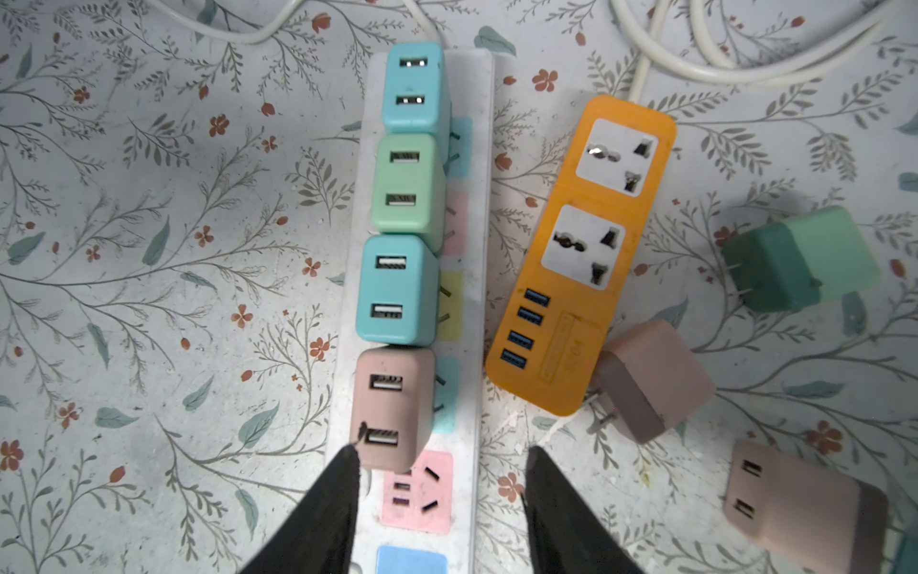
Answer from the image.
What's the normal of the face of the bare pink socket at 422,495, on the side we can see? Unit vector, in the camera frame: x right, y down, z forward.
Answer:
[-0.06, -0.16, -0.98]
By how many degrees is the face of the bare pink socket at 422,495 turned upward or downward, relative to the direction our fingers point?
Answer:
37 deg up
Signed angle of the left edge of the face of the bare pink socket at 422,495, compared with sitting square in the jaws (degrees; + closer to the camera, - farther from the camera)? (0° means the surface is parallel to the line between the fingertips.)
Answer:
-6
